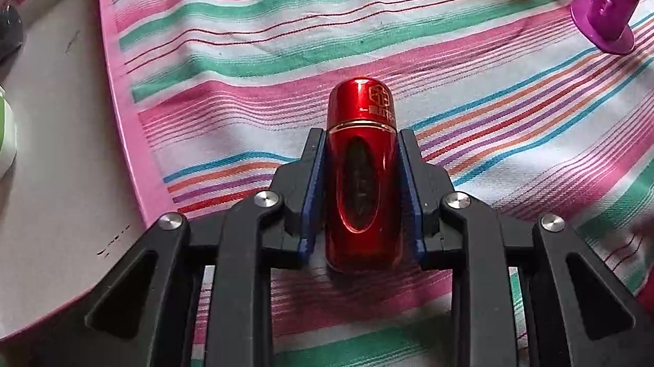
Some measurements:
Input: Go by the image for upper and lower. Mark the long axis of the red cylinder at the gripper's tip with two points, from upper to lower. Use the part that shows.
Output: (359, 78) and (366, 272)
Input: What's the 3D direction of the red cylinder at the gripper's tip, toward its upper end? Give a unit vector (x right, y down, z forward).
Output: [0.01, -0.98, 0.19]
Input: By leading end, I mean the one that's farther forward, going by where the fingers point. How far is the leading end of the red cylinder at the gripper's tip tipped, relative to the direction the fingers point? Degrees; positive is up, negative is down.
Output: 41
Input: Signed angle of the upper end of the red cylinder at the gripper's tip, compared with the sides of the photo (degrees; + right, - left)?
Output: -2
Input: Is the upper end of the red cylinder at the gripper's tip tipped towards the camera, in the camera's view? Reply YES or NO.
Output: NO
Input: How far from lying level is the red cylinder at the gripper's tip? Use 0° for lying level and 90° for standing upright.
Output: 6°.
